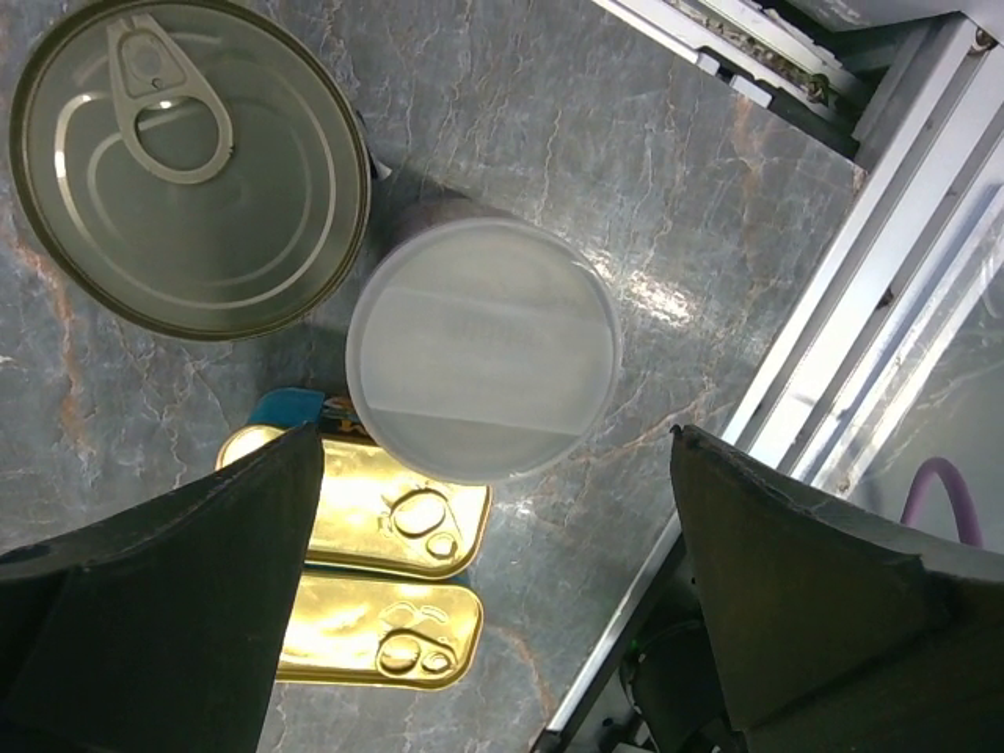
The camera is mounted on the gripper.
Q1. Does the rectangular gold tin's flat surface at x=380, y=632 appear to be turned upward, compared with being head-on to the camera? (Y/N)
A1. N

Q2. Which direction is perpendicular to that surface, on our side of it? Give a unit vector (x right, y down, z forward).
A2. x=0.16, y=0.33, z=-0.93

